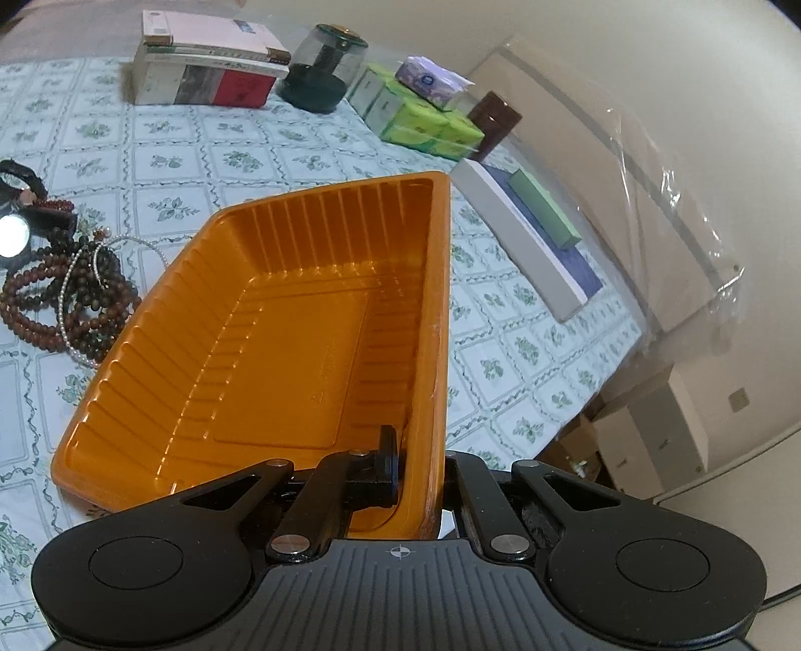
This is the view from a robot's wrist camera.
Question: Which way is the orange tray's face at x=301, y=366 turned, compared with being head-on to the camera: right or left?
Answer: Left

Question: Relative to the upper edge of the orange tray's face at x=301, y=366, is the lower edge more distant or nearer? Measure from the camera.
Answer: Nearer

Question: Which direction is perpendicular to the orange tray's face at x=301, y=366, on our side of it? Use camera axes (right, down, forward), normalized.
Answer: (-0.17, -0.70, -0.69)

